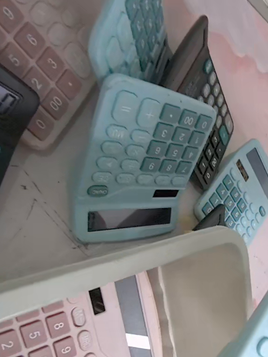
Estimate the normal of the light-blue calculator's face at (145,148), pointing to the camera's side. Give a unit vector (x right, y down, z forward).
[0.51, 0.58, -0.64]
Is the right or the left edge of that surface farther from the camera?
Right.
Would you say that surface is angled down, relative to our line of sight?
Yes.
